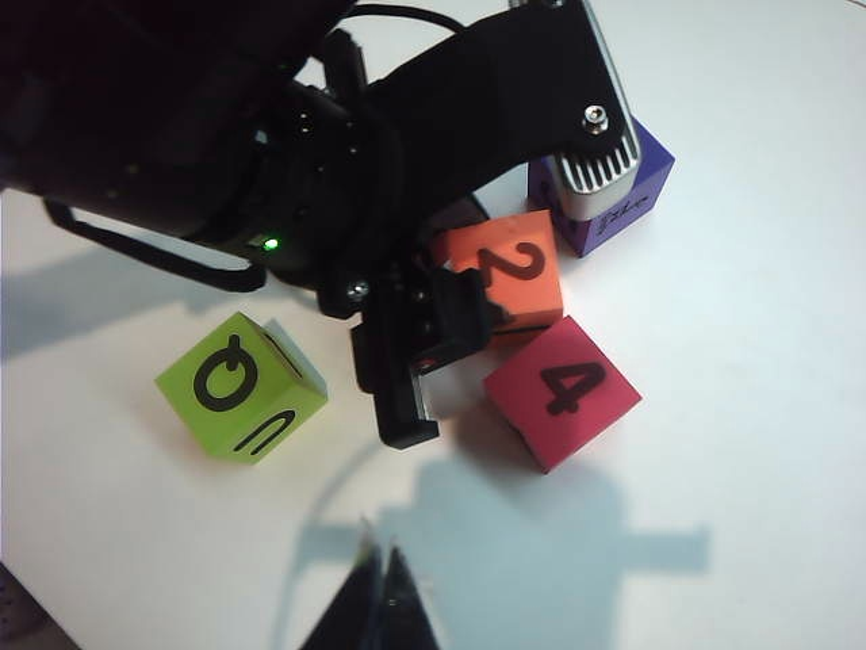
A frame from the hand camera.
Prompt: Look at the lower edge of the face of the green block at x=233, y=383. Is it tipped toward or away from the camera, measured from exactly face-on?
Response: Toward

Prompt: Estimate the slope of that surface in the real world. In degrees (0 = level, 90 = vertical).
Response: 1°

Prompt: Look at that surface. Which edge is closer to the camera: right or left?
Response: Right

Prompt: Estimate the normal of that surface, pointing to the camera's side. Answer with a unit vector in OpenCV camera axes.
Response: [-0.11, -0.29, -0.95]

